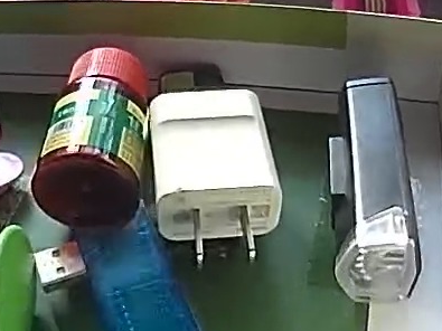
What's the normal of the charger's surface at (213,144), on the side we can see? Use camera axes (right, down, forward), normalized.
[0.00, -0.70, -0.72]
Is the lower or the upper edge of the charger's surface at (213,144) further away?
upper
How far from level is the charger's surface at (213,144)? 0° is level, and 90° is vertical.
4 degrees
